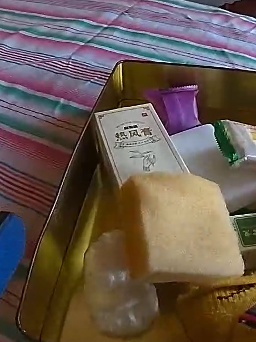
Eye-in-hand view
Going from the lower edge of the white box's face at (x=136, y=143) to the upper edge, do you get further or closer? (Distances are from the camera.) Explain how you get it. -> Normal (right, down, forward): [0.00, -0.67, -0.74]
Result: further
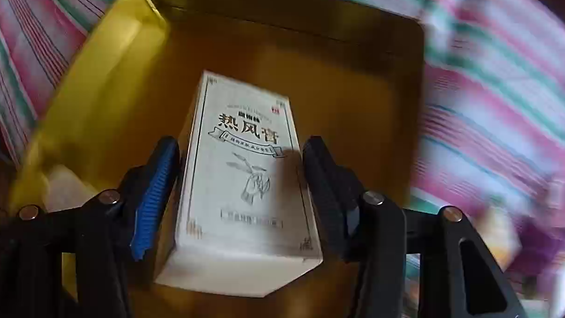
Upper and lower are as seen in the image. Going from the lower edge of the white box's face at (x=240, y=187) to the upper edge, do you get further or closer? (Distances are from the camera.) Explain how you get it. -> Normal (right, down, forward): [0.40, -0.66, -0.63]
Result: further
